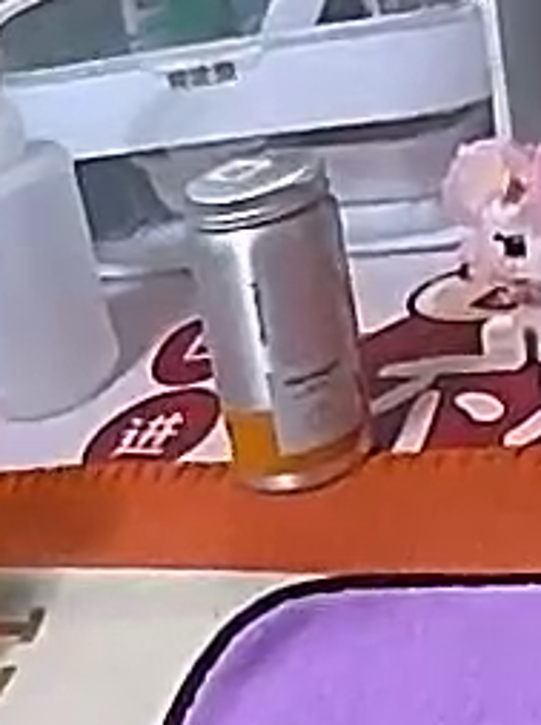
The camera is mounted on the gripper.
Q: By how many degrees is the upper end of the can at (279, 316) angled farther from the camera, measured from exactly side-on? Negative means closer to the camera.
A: -19
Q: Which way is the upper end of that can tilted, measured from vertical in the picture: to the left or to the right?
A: To the left.
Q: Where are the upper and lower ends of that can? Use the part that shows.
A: (254, 148) and (309, 486)
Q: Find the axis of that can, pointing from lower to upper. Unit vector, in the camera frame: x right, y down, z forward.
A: (-0.20, -0.92, -0.34)
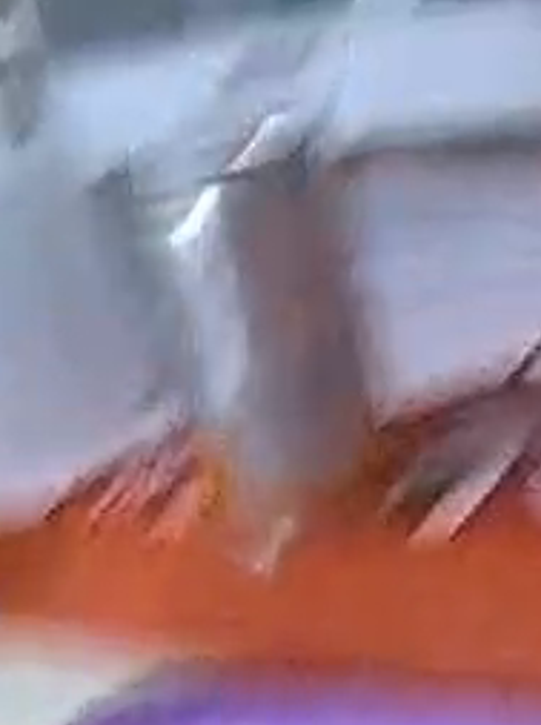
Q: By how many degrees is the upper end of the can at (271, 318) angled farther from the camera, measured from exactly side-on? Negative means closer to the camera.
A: -12
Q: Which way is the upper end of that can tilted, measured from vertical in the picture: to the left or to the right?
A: To the left.
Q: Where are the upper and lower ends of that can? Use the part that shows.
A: (228, 128) and (315, 511)
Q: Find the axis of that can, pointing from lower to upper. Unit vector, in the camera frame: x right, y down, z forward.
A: (-0.23, -0.95, -0.22)
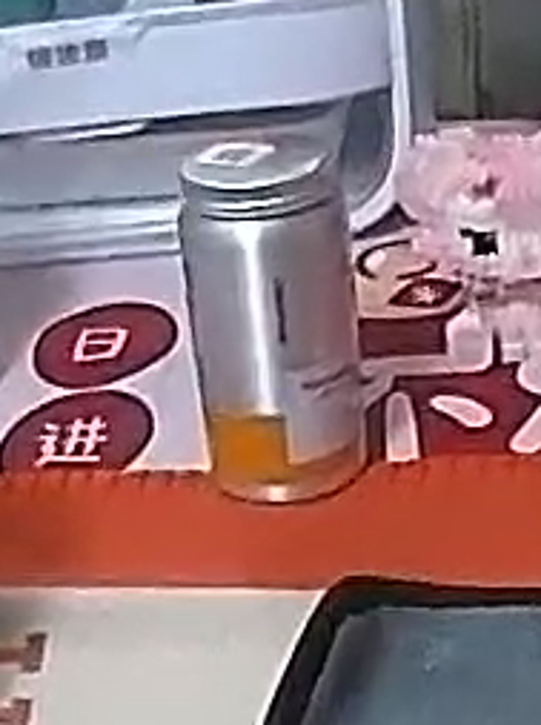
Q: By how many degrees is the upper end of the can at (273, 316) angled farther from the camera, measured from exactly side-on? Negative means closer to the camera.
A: -23
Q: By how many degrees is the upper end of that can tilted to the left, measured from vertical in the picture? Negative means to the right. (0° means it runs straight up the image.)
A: 7
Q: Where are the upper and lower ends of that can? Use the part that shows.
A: (250, 134) and (297, 499)
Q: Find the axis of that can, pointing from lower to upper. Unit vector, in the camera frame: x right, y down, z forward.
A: (-0.12, -0.90, -0.41)
